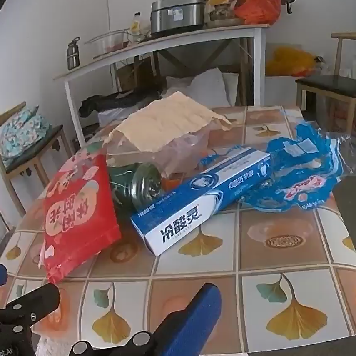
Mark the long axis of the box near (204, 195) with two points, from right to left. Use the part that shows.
(269, 151) and (144, 243)

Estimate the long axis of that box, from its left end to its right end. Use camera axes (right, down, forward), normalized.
(0.80, -0.50, 0.34)

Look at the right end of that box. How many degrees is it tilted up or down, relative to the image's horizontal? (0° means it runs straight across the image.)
36° up

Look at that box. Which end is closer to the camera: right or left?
left

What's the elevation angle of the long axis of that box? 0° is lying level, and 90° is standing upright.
3°

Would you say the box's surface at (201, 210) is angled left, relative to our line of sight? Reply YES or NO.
NO

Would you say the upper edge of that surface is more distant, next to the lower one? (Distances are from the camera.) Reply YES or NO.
NO

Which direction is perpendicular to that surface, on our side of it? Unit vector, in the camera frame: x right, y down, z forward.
(0.45, 0.24, -0.86)

